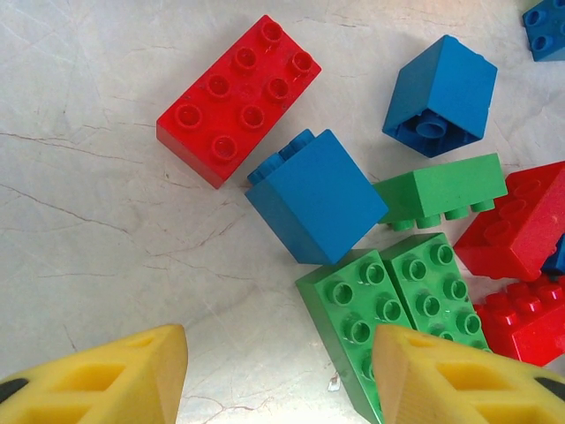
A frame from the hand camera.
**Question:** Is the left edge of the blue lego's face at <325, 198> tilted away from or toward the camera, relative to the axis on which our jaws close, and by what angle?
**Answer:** Toward the camera by 17 deg

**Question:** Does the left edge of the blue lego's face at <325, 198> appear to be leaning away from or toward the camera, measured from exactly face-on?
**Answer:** Toward the camera

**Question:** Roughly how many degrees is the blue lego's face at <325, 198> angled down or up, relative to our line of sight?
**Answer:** Up by 9 deg

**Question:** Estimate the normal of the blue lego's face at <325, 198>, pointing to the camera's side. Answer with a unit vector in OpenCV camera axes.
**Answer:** x=0.30, y=-0.11, z=-0.95

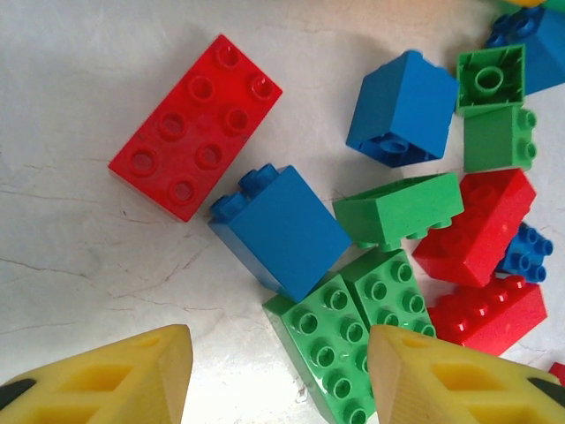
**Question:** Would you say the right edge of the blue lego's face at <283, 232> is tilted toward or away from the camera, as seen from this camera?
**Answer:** Away from the camera

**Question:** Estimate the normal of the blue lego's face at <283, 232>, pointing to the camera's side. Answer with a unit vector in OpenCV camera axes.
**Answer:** x=0.39, y=-0.01, z=-0.92

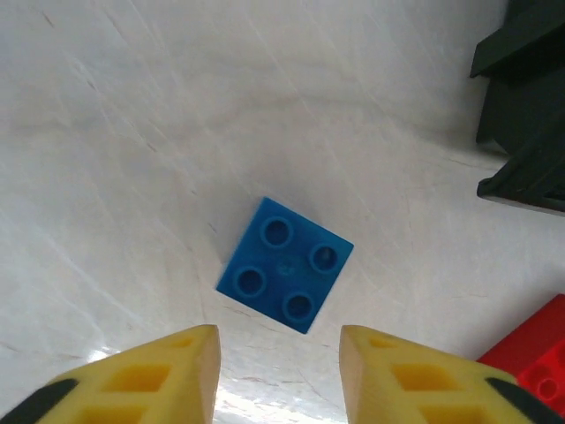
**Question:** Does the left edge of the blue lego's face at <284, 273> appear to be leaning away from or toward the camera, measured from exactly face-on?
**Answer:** Toward the camera

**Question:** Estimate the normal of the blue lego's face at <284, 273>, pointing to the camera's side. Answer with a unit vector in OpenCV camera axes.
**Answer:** x=0.14, y=0.03, z=-0.99

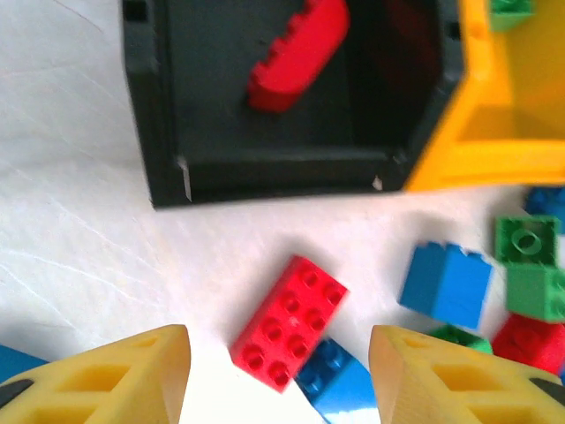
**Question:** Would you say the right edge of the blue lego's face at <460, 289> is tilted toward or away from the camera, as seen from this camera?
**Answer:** Away from the camera

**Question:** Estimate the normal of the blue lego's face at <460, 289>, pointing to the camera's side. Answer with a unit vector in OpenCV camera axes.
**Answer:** x=0.24, y=-0.03, z=-0.97

